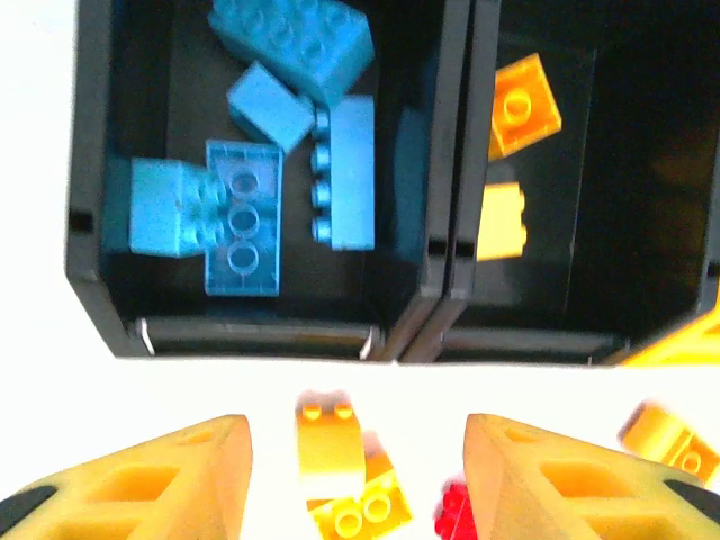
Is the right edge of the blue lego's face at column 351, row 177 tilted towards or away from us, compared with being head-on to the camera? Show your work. Normal (right, down, forward): [0.20, 0.08, -0.98]
Result: Away.
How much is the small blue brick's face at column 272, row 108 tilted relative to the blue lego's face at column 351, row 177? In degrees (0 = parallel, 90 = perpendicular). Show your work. Normal (right, down, forward): [0.20, 0.06, -0.98]
Other normal: [0.20, 0.08, -0.98]
Result: 1 degree.
